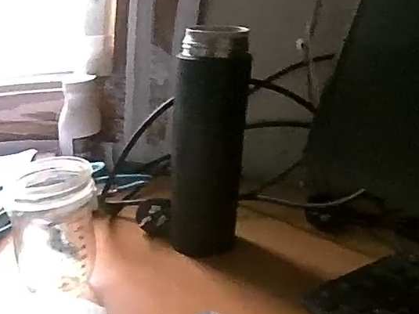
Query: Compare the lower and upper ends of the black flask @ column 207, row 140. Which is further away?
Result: Lower.
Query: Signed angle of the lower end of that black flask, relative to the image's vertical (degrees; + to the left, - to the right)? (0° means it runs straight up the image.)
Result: 5
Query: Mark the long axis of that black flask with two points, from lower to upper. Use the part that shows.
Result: column 199, row 258 and column 219, row 25
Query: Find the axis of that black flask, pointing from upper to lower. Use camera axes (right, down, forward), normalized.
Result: x=-0.05, y=0.94, z=0.32
